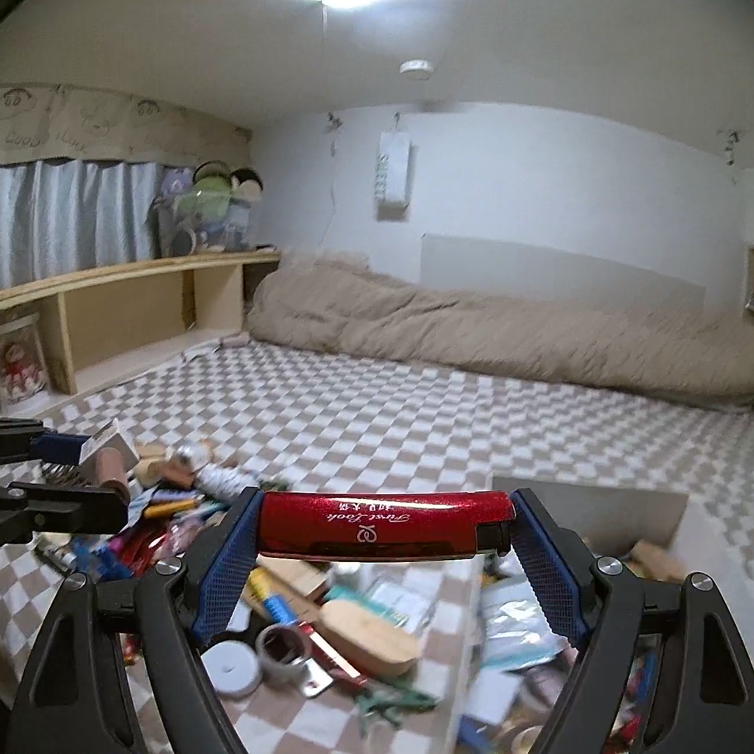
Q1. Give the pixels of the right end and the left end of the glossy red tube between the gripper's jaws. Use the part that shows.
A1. <516, 520> and <256, 526>

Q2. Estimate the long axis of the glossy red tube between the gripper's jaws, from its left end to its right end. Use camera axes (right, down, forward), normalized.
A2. x=1.00, y=-0.01, z=0.02

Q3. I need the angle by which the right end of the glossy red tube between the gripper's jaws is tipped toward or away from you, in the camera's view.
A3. 3° away.

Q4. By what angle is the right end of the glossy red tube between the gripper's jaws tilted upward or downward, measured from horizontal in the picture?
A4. 1° up.

